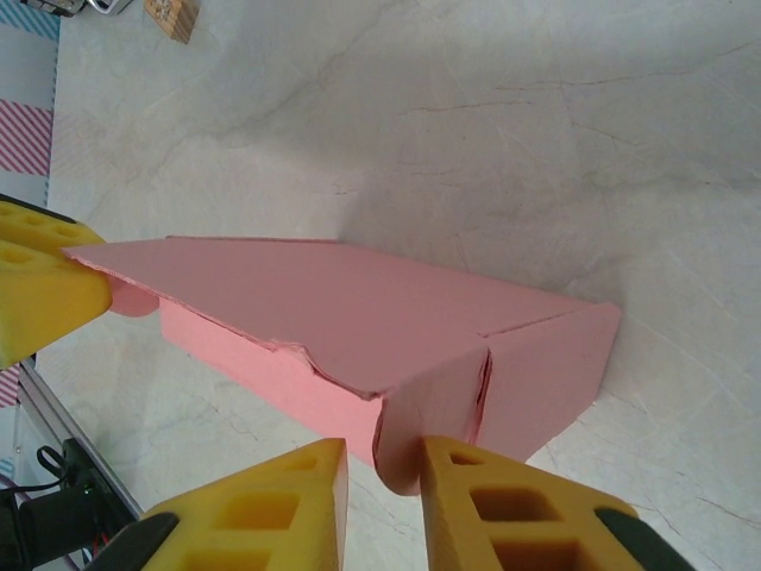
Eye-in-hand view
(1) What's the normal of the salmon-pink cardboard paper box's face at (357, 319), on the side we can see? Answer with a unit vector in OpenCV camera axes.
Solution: (0.11, -0.97, -0.21)
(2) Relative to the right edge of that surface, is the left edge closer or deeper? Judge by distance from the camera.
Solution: closer
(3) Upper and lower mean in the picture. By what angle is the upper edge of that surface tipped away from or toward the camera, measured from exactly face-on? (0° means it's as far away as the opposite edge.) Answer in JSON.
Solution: {"direction": "away", "degrees": 73}
